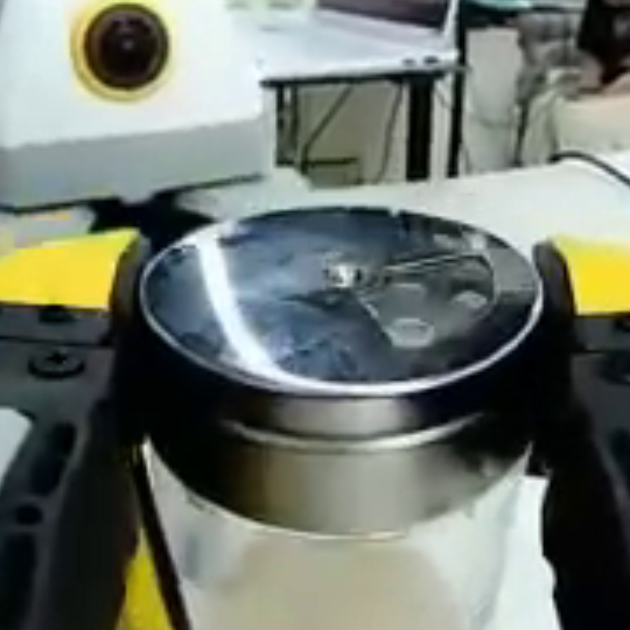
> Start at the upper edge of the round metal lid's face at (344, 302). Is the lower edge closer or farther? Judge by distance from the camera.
Closer
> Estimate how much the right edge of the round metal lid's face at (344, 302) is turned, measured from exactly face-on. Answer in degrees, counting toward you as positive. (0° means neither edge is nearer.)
-1
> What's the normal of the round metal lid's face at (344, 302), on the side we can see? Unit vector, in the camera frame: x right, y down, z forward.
[0.00, -0.81, -0.58]
